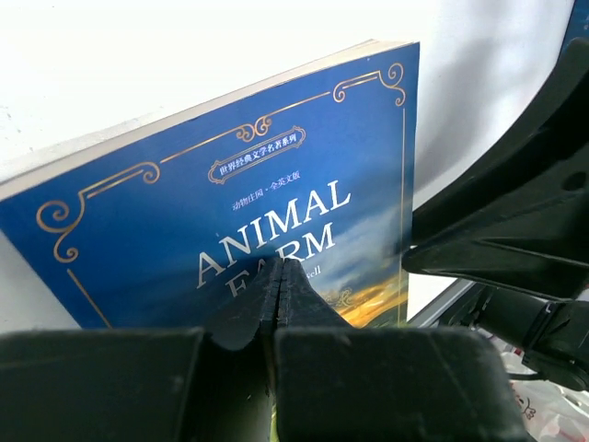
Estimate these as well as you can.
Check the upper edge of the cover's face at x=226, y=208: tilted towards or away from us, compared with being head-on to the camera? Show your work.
Normal (right, down, forward): x=0.55, y=0.45, z=-0.71
Result: Towards us
